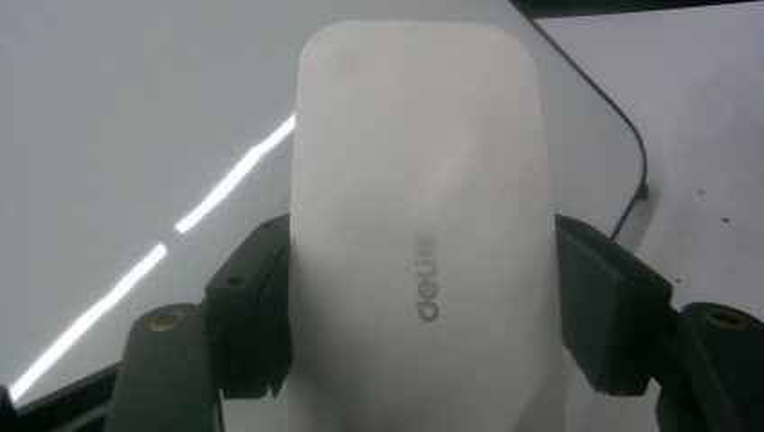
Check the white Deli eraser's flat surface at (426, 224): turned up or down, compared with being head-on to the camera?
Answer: up
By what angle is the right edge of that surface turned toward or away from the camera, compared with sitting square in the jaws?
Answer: 0°
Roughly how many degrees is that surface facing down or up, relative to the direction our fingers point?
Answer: up by 31°
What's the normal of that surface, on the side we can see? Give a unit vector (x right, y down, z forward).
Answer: [0.01, -0.23, -0.97]
